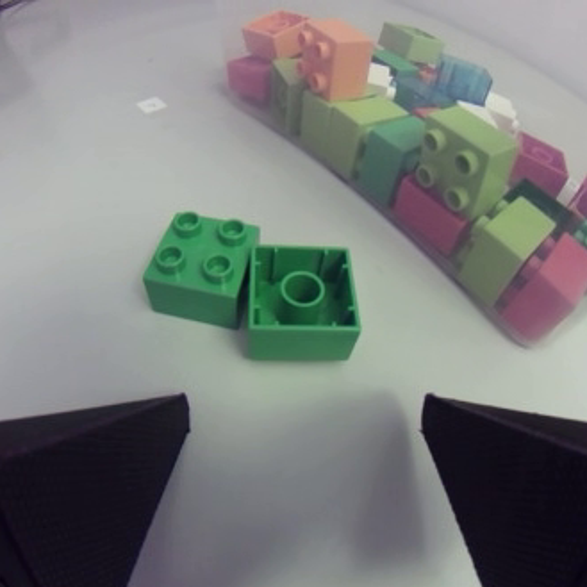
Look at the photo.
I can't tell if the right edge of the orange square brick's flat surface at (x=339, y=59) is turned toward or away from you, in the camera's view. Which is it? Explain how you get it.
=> Normal (right, down, forward): (-0.80, 0.49, -0.35)
Result: toward me
